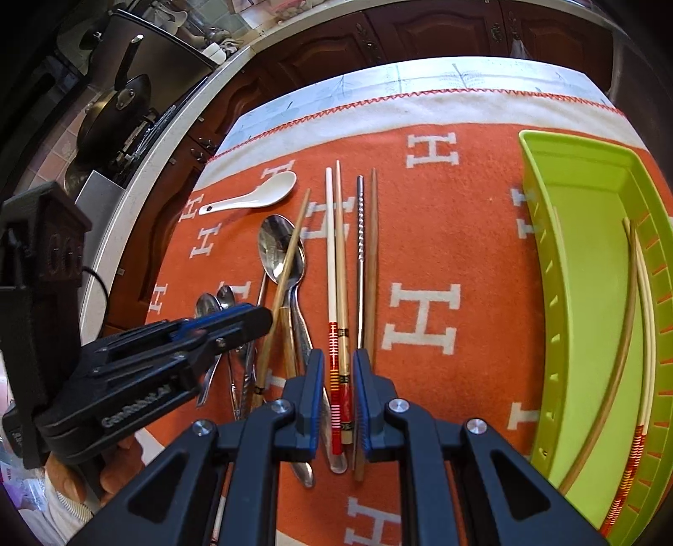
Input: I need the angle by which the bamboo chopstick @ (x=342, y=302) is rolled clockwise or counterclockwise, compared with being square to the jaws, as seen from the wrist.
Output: 2 degrees counterclockwise.
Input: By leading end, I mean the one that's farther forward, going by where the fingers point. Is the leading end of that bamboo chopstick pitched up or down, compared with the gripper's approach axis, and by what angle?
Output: 53 degrees up.
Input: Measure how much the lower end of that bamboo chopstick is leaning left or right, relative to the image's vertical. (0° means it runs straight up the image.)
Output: 2 degrees right.
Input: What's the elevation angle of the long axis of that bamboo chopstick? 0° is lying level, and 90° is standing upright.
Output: 1 degree.
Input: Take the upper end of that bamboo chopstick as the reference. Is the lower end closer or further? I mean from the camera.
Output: Closer.
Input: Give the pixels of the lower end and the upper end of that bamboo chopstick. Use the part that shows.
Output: (x=346, y=444) and (x=337, y=160)
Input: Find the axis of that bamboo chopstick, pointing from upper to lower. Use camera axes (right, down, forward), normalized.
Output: x=0.02, y=0.90, z=-0.44
